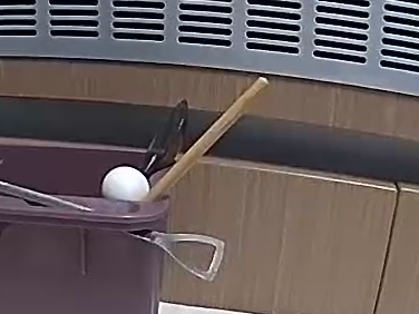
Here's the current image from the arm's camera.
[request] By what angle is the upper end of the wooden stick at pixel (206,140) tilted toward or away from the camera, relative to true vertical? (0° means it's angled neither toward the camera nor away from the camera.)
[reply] 0 deg
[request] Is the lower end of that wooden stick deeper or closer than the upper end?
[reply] Deeper
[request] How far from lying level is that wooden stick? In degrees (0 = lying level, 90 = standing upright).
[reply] 51 deg
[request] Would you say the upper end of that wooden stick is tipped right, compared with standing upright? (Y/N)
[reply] Y
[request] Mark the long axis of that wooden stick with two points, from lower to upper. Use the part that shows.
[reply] (147,202) and (266,78)
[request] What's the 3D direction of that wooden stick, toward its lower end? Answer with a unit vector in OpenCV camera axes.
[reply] x=-0.68, y=0.70, z=0.22
